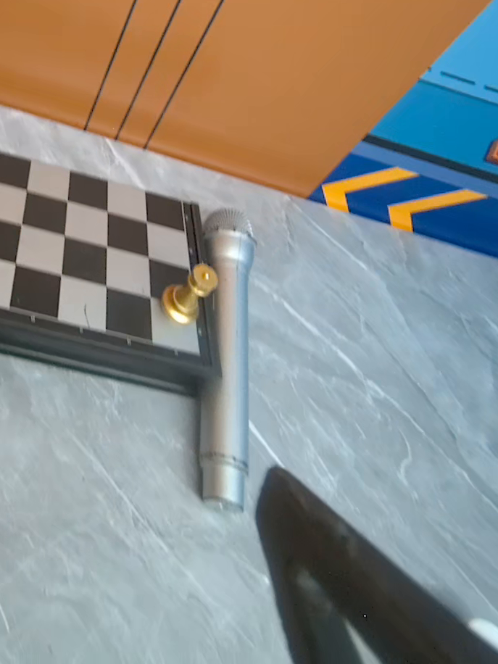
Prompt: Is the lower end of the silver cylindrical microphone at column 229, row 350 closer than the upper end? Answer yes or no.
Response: yes

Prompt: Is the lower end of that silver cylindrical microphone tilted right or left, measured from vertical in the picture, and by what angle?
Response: left by 2°

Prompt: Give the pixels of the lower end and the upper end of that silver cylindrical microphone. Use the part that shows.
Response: column 223, row 508 and column 234, row 209

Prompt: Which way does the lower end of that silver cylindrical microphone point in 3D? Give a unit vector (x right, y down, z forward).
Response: [-0.05, 0.87, -0.49]

